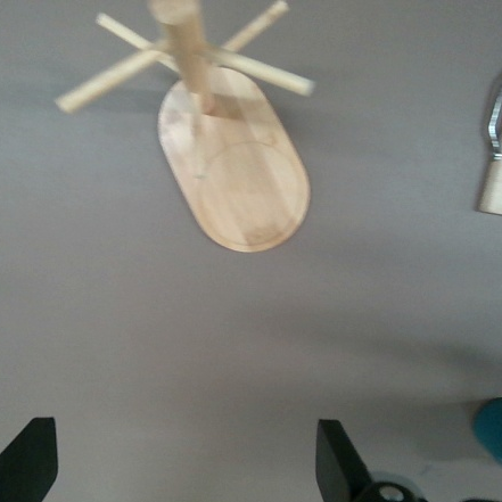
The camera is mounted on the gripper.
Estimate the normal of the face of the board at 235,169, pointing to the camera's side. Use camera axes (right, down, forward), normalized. [0.05, 0.14, -0.99]
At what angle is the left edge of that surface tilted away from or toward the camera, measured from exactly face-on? 1 deg toward the camera
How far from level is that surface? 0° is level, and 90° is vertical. 1 deg
